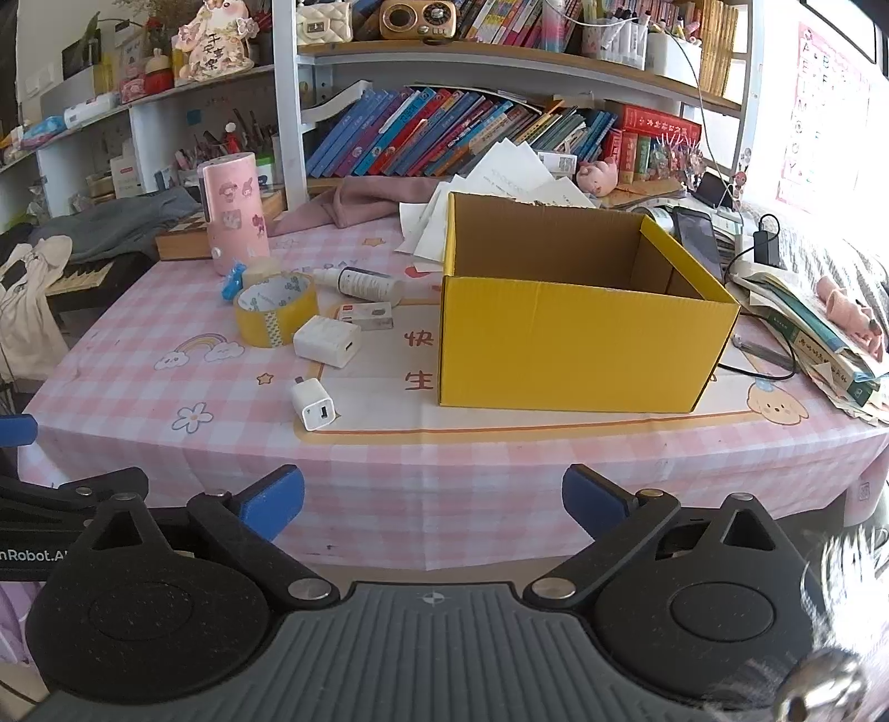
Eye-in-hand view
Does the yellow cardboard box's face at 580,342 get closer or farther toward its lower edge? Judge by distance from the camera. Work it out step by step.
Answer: Normal (right, down, forward): (-0.05, 0.62, -0.78)
Result: farther
